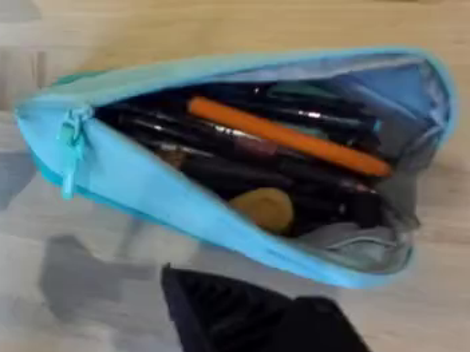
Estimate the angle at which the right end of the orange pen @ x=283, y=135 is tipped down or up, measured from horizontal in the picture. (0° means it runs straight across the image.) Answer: down by 19 deg
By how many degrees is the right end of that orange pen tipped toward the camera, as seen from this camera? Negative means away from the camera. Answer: -9
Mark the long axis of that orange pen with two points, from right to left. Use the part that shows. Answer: x=390, y=172 and x=188, y=103
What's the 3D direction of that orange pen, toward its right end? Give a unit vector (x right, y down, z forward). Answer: [0.92, 0.37, 0.10]
